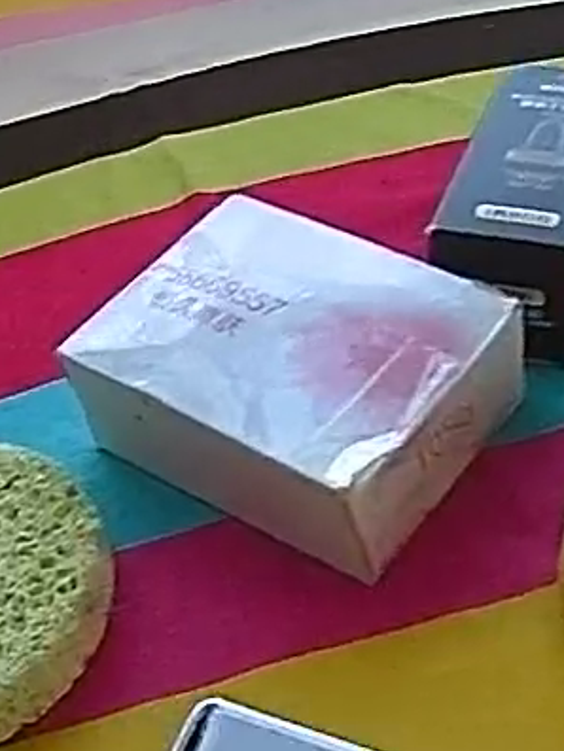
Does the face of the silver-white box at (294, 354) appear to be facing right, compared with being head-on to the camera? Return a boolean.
False

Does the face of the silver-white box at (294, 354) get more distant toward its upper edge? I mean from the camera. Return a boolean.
True

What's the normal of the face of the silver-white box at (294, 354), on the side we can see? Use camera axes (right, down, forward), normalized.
(-0.16, -0.69, -0.71)

